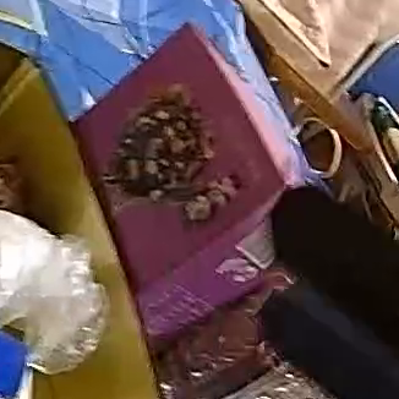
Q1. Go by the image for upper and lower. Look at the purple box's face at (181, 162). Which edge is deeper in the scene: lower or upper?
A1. The upper edge.

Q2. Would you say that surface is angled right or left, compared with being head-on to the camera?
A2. Left.

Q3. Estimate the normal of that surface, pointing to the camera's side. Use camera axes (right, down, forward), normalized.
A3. [-0.45, -0.34, -0.83]

